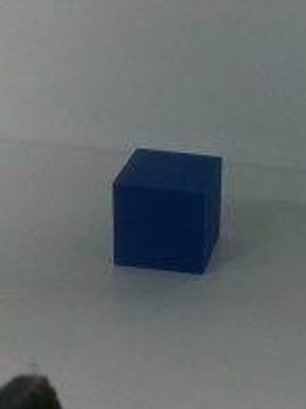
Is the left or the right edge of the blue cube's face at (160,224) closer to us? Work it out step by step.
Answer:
Normal (right, down, forward): [-0.20, 0.46, -0.87]
Result: Right
